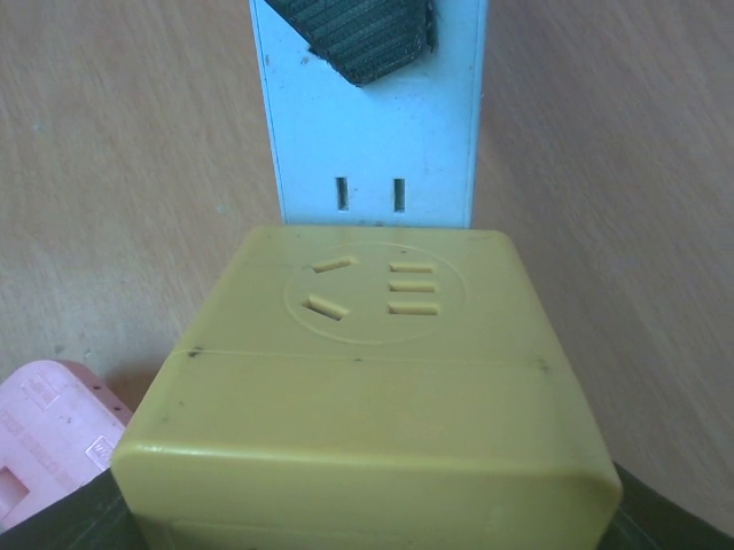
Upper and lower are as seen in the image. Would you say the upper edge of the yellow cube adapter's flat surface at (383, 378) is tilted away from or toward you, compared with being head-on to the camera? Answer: Away.
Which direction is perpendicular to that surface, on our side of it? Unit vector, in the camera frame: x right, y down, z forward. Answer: x=0.02, y=-0.86, z=-0.52
